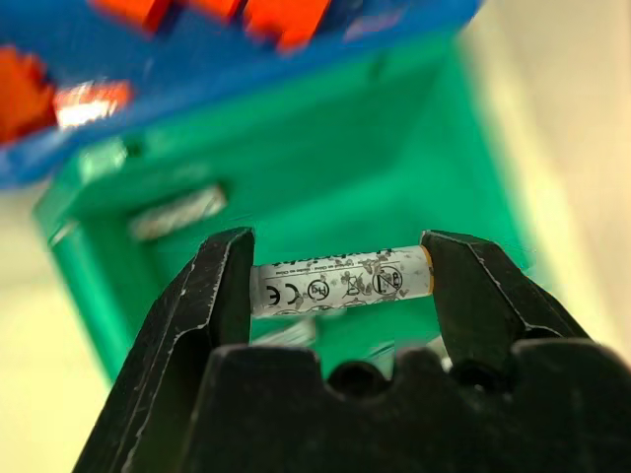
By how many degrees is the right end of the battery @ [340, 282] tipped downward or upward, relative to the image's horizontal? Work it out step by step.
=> Ends: right [432, 268]; left [250, 295]
Result: 8° upward.
